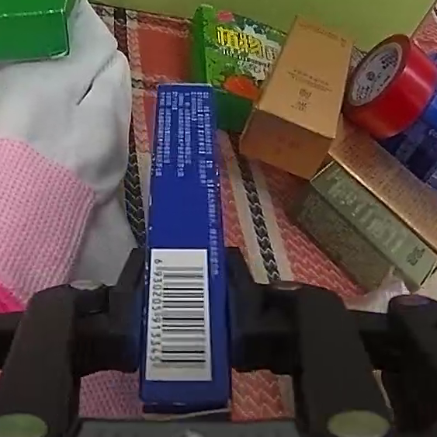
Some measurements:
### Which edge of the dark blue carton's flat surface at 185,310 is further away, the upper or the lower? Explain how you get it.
Normal (right, down, forward): [-0.01, -0.73, -0.68]
Result: upper

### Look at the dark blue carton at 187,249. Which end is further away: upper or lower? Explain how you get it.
Ends: lower 188,414; upper 186,84
Axis, upper to lower (right, down, forward): [0.05, 0.70, -0.72]
Result: upper

